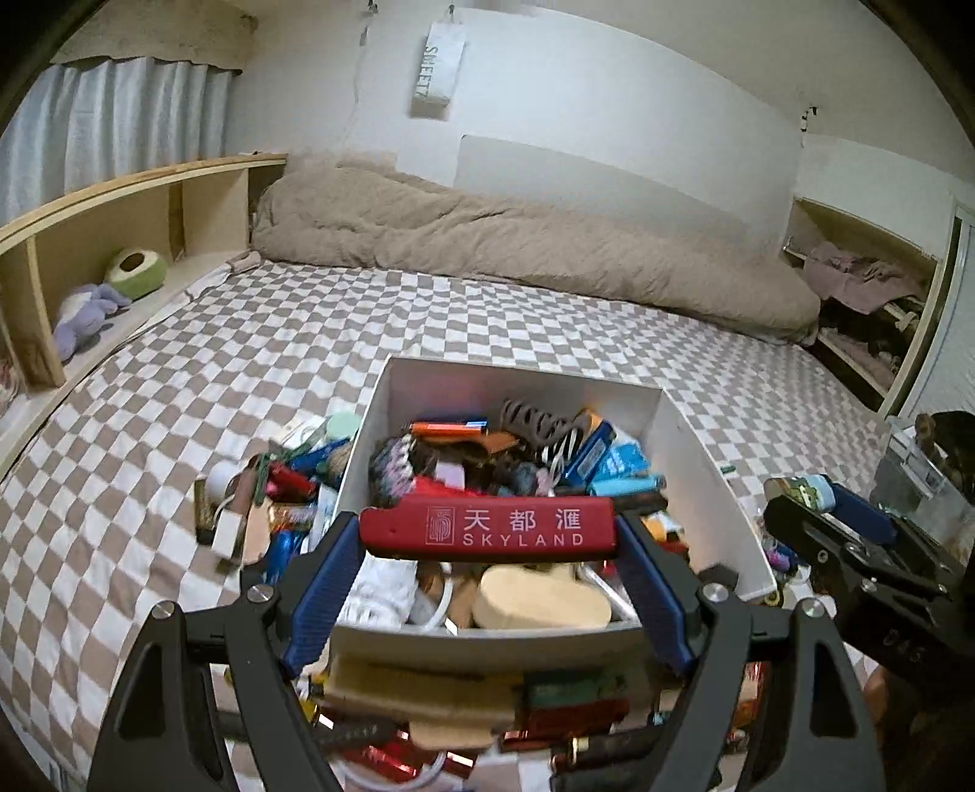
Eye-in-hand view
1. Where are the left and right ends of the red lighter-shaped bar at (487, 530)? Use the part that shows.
(358, 526) and (617, 525)
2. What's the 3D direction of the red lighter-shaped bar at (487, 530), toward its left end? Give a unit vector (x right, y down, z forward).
(-1.00, 0.03, 0.07)
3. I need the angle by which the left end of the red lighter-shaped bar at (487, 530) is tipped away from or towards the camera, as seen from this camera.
Away by 5°.
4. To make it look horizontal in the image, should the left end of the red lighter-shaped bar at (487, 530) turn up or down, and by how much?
0°.
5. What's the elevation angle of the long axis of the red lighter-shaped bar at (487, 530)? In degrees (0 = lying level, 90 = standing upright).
13°.
